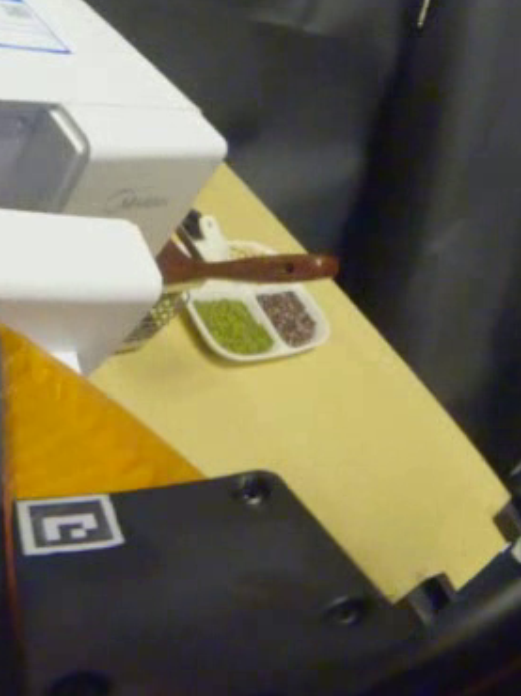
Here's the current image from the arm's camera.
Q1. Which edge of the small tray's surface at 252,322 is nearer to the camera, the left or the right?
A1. left

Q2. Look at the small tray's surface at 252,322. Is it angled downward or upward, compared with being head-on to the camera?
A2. up

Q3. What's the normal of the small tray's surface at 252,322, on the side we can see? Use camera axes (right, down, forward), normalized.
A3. (0.58, -0.45, -0.68)

